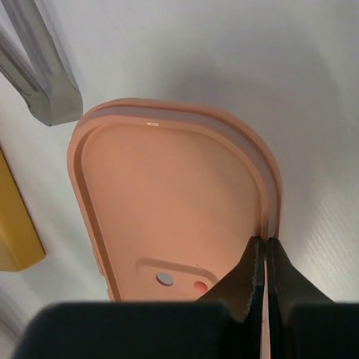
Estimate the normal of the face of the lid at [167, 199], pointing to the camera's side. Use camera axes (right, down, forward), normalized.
(-0.43, 0.44, -0.79)
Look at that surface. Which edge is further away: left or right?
Left
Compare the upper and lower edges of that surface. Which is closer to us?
Upper
